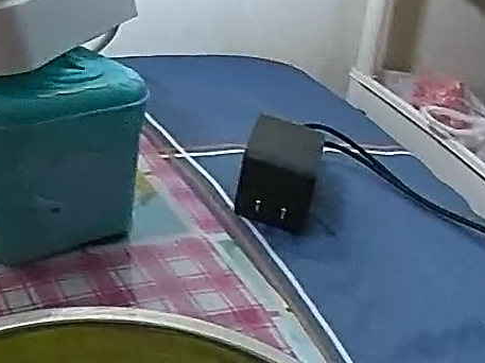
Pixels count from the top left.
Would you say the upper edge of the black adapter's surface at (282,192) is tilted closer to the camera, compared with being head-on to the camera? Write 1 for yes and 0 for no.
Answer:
1
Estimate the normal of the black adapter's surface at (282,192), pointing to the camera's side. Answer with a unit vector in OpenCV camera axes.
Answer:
x=-0.16, y=0.40, z=-0.90
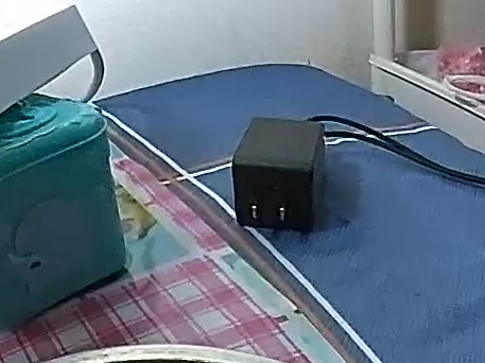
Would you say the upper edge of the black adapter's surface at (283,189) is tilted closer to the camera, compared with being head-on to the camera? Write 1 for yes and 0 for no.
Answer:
1
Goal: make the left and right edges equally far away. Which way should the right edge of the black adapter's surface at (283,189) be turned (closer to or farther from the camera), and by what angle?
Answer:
turn it 6° farther from the camera
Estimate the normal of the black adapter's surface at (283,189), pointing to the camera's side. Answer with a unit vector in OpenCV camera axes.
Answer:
x=-0.14, y=0.41, z=-0.90
